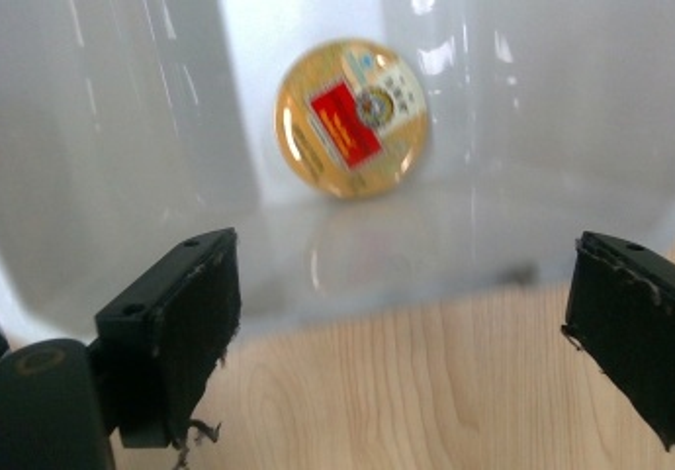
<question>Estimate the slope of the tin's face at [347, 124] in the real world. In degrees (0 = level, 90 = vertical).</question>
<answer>3°</answer>
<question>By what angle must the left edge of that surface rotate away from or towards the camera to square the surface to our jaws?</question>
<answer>turn it 5° away from the camera</answer>
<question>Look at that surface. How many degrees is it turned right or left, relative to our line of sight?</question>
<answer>3° right</answer>
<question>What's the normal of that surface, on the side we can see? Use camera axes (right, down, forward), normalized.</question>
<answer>(0.03, 0.29, -0.96)</answer>
